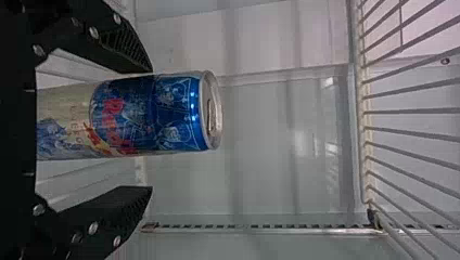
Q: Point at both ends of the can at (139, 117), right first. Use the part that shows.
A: (221, 108) and (32, 130)
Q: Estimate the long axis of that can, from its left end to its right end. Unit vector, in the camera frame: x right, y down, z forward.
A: (0.98, -0.10, -0.17)
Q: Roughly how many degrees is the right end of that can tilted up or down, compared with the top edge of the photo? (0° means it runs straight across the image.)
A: 7° up
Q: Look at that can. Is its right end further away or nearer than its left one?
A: Nearer
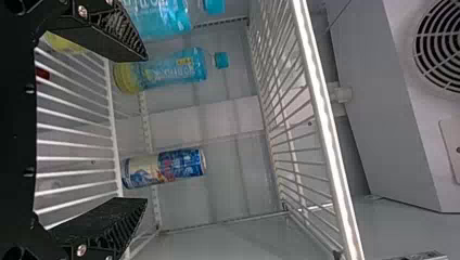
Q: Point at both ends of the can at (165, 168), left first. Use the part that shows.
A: (122, 178) and (204, 159)
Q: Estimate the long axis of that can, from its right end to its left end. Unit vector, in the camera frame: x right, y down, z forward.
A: (-0.97, 0.22, 0.01)
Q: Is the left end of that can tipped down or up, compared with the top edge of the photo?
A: Down
